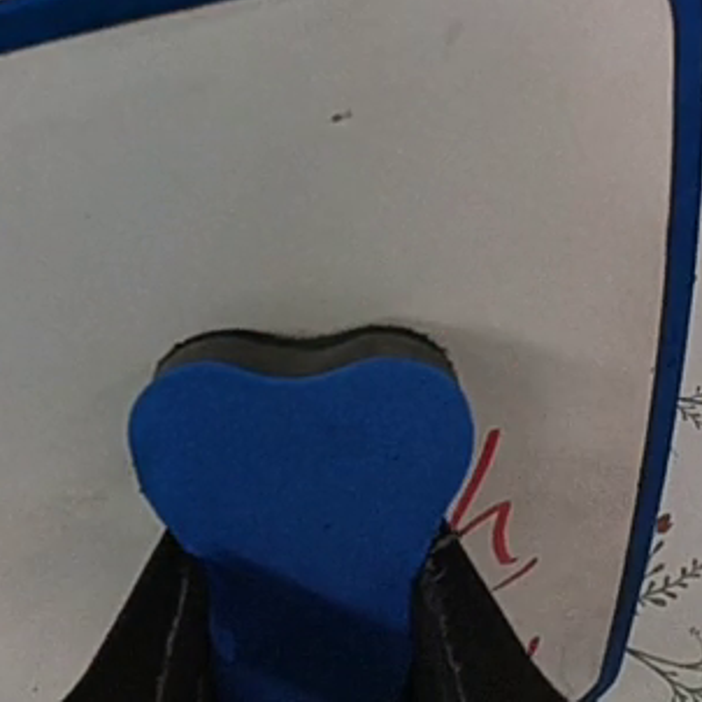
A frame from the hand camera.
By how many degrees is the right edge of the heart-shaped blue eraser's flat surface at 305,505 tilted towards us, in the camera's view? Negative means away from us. 4
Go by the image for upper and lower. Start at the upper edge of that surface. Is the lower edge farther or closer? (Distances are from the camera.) Farther.
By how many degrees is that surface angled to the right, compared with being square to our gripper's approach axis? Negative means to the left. -4
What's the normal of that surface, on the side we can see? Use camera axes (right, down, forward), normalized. [0.00, 0.22, -0.98]
